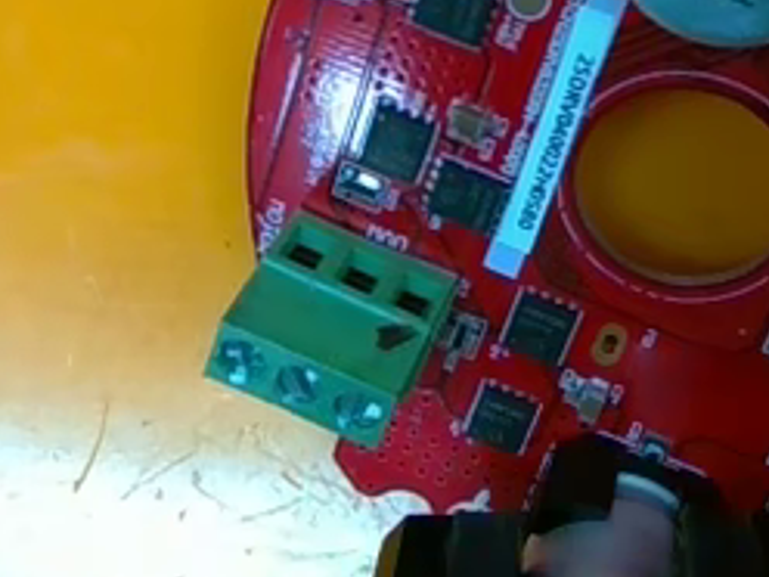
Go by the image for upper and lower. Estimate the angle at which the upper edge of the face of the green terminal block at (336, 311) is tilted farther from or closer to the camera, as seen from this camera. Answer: farther by 28 degrees
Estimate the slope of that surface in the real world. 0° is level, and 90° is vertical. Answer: 58 degrees
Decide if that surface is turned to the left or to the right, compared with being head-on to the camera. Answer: right
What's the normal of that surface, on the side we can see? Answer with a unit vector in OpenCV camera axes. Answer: [0.17, -0.48, -0.86]
